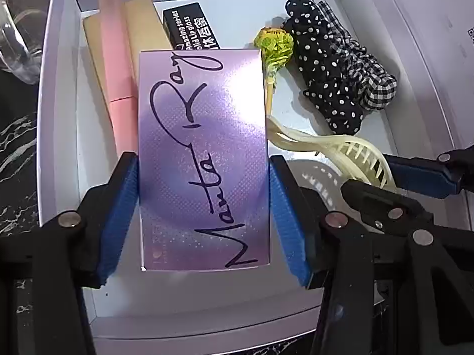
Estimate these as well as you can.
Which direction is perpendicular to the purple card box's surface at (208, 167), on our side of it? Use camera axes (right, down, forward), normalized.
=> x=0.17, y=0.09, z=-0.98
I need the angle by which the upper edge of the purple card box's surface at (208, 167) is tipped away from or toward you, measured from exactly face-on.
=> Toward by 3°.
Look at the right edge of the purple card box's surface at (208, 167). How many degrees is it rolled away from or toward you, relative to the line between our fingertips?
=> Away by 2°.
